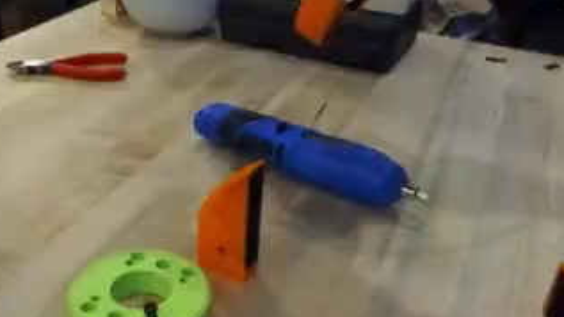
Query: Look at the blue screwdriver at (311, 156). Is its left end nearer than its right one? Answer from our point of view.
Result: No.
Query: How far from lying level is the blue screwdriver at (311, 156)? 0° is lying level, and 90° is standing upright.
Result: 0 degrees.
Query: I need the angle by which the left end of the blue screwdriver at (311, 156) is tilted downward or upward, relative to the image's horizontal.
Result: Up by 22 degrees.
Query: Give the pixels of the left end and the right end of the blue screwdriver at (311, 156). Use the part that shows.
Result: (197, 110) and (426, 202)
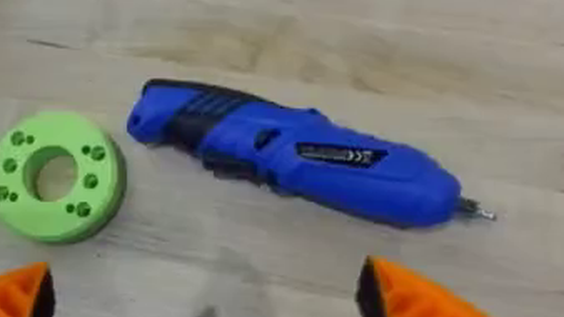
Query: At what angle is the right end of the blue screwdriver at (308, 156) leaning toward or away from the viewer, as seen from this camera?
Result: Toward by 7 degrees.
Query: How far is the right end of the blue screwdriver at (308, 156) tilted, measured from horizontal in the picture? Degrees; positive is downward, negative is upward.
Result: 19
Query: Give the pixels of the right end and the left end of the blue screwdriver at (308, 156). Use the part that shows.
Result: (494, 221) and (136, 96)
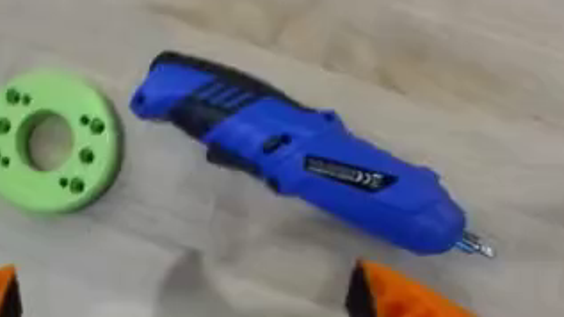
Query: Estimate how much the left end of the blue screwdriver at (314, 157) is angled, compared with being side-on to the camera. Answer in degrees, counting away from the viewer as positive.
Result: 2
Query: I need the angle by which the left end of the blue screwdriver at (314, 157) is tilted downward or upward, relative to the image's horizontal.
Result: Up by 29 degrees.
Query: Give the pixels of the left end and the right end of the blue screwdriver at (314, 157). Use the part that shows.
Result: (147, 66) and (493, 255)
